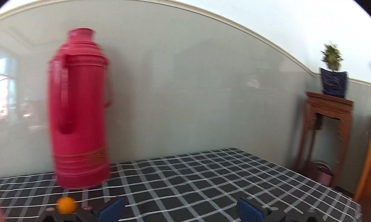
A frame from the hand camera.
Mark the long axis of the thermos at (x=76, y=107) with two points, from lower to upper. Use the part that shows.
(x=82, y=188) and (x=85, y=28)
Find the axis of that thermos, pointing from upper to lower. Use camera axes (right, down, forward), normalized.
(-0.11, 0.99, 0.07)
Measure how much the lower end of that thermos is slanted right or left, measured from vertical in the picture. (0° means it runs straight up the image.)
1 degree left
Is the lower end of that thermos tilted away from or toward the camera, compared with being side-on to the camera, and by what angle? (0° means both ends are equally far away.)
5 degrees away from the camera
